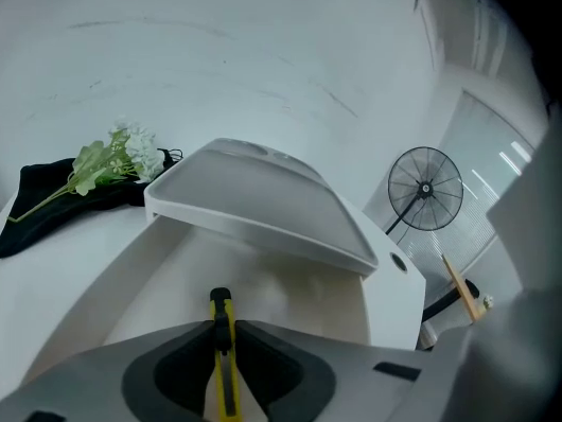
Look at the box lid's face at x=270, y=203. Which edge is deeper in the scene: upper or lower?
The upper edge.
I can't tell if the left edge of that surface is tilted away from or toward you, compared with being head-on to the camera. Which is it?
Toward me.
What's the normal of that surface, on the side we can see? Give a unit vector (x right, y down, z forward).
(0.42, -0.78, -0.46)
